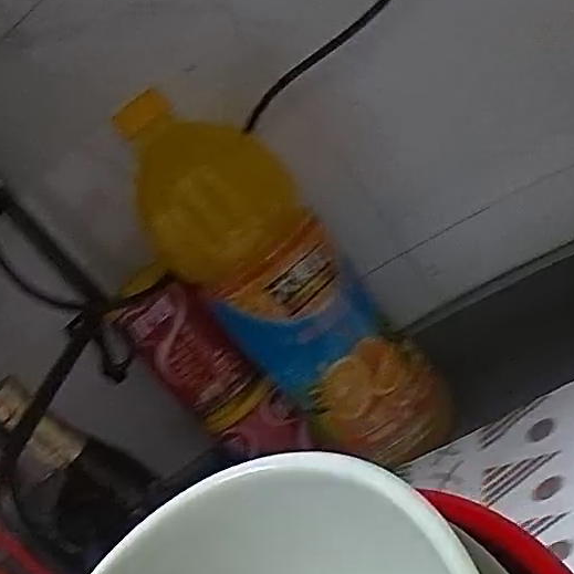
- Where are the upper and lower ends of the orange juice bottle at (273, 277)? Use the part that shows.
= (137, 96) and (414, 463)
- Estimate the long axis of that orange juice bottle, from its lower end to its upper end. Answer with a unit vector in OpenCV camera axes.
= (-0.60, -0.78, -0.17)
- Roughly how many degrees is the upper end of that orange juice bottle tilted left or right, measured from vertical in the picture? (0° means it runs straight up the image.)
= 37 degrees left.
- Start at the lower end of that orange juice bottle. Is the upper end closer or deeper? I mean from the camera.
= Closer.
